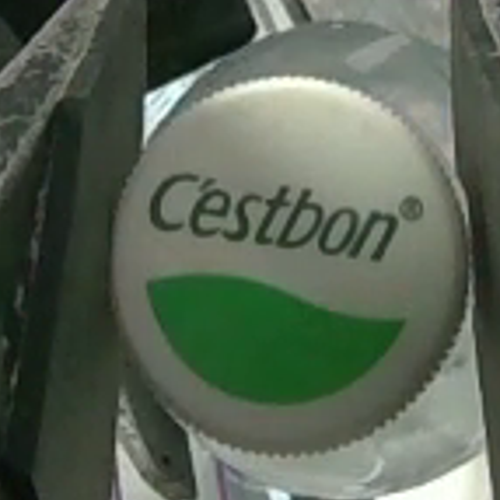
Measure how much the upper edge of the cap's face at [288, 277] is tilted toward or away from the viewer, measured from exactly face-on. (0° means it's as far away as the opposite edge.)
Toward by 5 degrees
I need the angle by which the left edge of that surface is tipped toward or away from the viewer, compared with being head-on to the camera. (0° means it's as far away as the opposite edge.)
Away by 3 degrees
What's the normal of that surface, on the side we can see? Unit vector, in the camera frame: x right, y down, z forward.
(-0.07, 0.08, -0.99)
